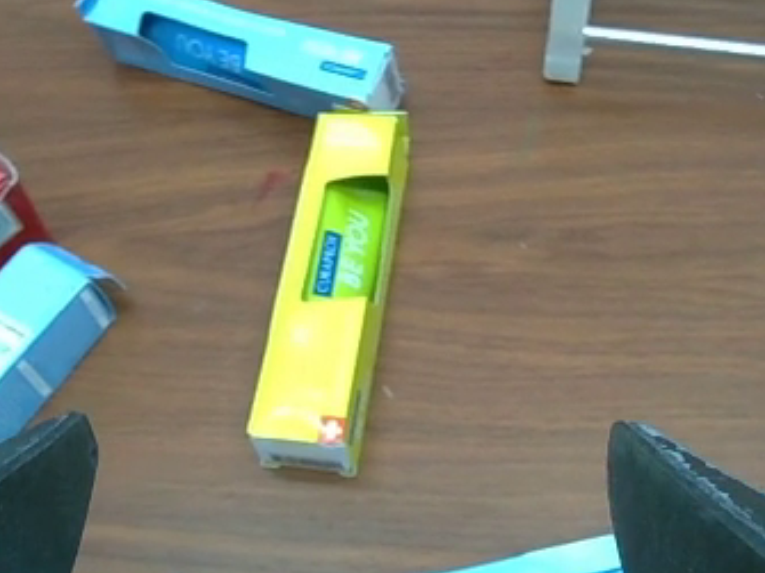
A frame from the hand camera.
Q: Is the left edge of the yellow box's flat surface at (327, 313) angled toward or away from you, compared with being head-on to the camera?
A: Away.
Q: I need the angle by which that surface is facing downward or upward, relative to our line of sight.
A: 31° up.
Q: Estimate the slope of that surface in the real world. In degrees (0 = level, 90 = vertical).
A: 0°.
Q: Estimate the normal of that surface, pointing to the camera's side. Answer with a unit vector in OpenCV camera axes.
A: (-0.09, -0.53, -0.84)
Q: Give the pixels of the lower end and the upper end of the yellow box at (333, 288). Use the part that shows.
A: (300, 472) and (365, 105)
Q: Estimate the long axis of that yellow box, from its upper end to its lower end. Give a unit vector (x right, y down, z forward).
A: (-0.12, 0.82, -0.56)
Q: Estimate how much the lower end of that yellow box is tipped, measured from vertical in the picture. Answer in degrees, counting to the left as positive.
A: 10
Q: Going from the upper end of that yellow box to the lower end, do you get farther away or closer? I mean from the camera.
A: Closer.
